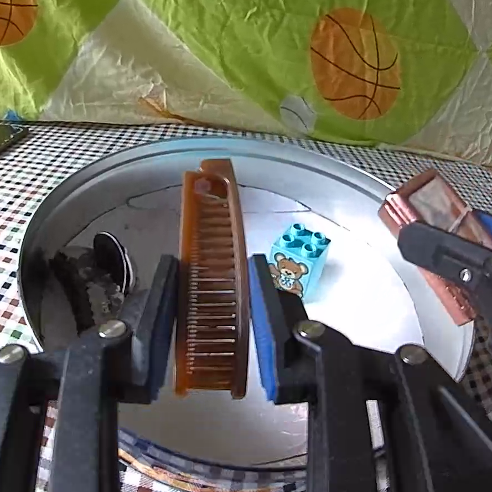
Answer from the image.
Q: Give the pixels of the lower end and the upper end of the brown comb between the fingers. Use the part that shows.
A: (209, 398) and (215, 159)
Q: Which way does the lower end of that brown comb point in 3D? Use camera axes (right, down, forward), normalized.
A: x=0.03, y=0.90, z=-0.44
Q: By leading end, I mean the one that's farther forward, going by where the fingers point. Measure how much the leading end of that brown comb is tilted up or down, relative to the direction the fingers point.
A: 37° up.
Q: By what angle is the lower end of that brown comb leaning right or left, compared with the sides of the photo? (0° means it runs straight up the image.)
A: 1° left.
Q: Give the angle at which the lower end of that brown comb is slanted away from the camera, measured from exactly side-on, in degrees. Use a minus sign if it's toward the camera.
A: -23
